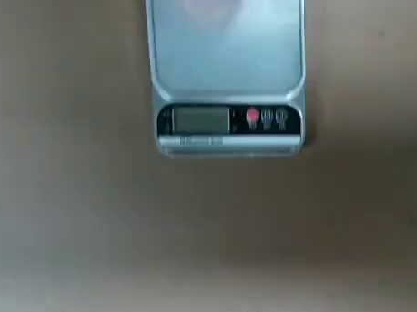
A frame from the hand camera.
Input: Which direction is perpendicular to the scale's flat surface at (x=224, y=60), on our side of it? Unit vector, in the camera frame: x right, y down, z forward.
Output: (-0.02, -0.05, -1.00)
